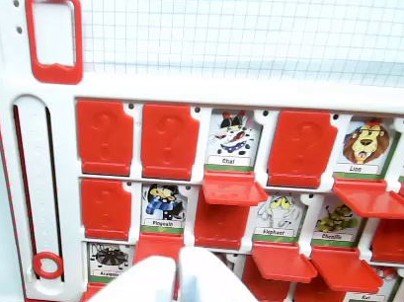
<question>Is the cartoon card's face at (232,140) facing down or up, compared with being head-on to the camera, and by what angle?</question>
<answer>down by 14 degrees</answer>
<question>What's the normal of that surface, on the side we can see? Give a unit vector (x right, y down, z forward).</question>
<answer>[0.05, 0.27, -0.96]</answer>
